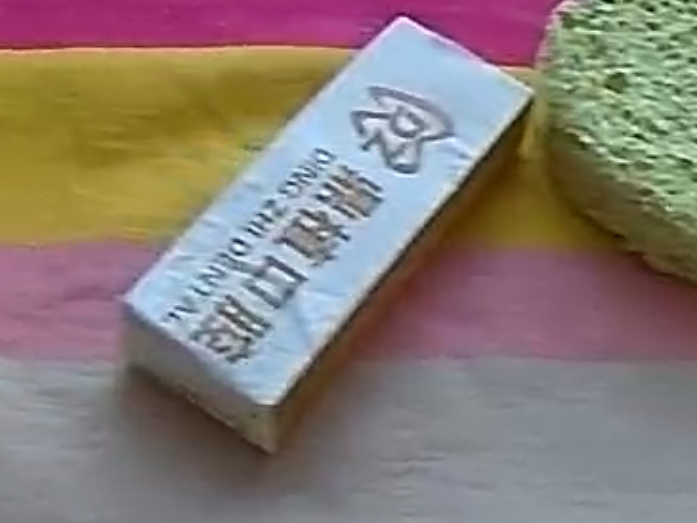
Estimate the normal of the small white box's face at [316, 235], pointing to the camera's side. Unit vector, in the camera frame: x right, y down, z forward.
(0.09, -0.55, -0.83)
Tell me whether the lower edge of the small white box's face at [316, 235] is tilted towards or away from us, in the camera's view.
Towards us
